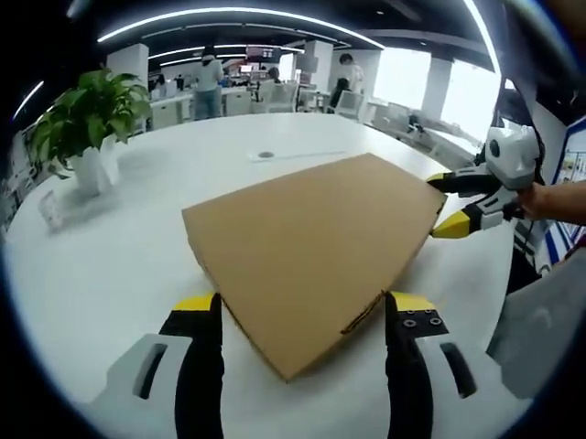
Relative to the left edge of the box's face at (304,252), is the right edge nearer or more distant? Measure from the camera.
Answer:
More distant
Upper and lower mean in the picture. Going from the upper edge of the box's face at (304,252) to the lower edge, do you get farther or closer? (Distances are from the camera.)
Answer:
Closer
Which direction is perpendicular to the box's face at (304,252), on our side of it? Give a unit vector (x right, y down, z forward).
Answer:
(0.09, -0.73, -0.67)
